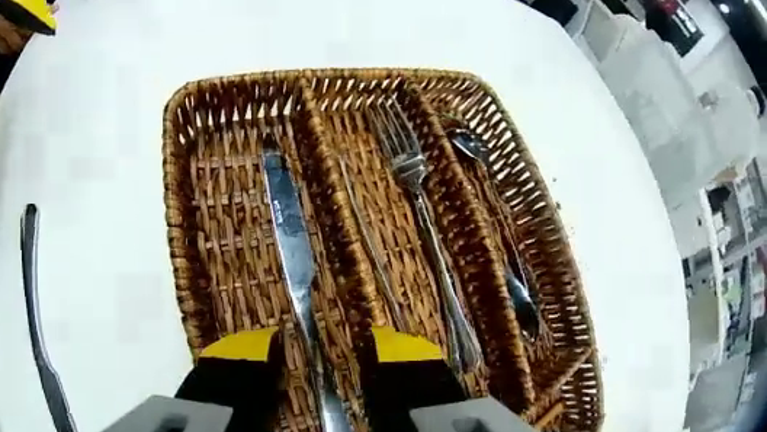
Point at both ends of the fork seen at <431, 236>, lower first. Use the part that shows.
<467, 372> and <382, 103>
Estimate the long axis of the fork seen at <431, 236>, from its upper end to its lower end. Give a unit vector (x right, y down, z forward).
(0.29, 0.93, -0.20)
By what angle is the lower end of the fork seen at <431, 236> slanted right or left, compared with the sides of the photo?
Right by 18°
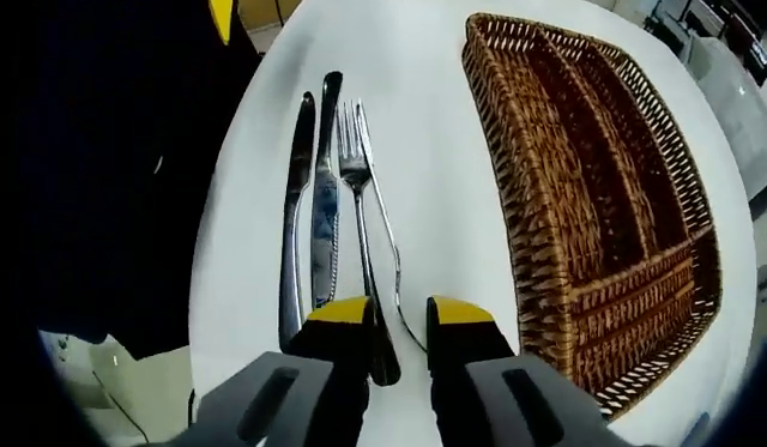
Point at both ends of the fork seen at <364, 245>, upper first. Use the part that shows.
<346, 103> and <392, 384>
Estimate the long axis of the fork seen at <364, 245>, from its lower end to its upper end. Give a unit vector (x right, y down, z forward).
(-0.17, -0.94, 0.30)
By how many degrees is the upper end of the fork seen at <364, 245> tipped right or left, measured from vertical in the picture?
Left by 9°
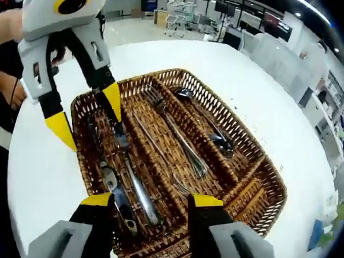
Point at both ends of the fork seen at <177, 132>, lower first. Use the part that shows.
<203, 176> and <148, 88>
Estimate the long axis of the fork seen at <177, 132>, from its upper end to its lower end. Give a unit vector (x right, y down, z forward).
(0.49, 0.78, -0.38)
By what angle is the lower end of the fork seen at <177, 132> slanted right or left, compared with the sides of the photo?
Right by 32°
